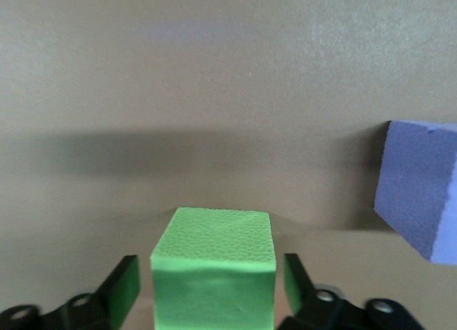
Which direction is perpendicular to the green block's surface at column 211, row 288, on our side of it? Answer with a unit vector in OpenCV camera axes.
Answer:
(-0.06, 0.21, -0.98)
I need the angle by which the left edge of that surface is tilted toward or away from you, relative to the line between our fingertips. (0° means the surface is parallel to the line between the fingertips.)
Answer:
Away from me by 4°
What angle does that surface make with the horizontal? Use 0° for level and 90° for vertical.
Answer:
2°
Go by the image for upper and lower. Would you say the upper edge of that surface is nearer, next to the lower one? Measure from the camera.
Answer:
Yes
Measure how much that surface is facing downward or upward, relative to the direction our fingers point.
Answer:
Downward by 5°
